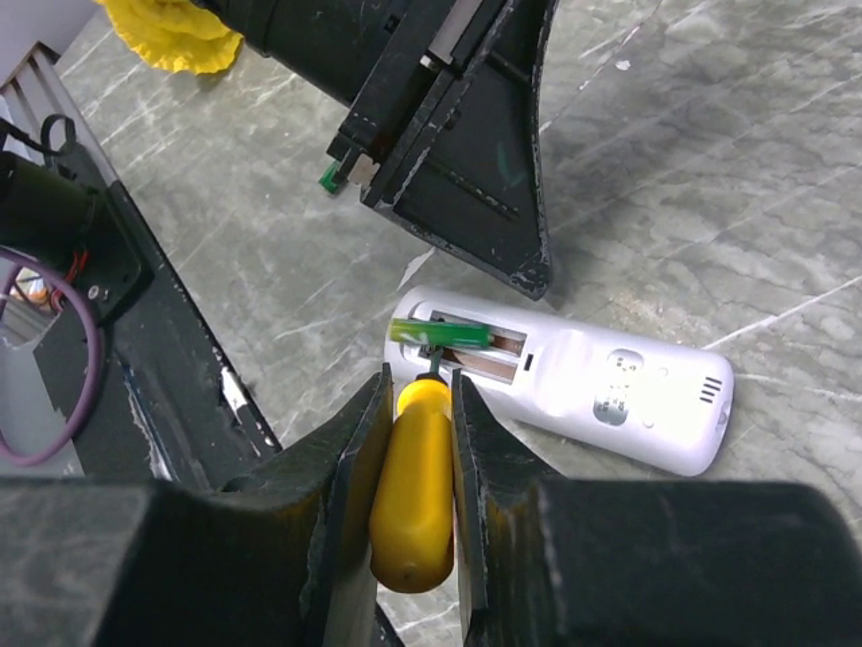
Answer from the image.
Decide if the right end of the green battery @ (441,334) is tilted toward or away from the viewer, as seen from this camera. toward the viewer
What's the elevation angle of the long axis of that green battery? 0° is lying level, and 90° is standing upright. 11 degrees
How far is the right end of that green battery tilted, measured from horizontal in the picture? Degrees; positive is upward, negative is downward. -5
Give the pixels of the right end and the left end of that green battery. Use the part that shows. (492,338) and (389,329)
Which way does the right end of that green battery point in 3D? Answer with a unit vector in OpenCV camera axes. [0.96, 0.07, -0.28]
